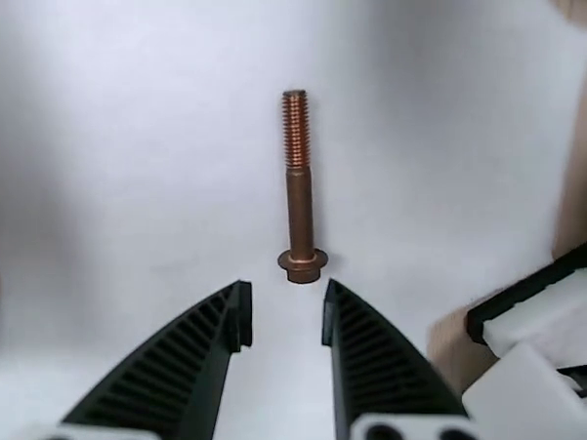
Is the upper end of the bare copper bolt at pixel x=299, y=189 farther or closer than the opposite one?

Closer

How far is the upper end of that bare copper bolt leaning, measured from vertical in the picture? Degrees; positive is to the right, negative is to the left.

-3

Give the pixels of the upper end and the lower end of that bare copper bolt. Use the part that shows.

x=294, y=90 and x=304, y=283

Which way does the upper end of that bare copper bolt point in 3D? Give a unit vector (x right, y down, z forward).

x=-0.06, y=-0.93, z=-0.37

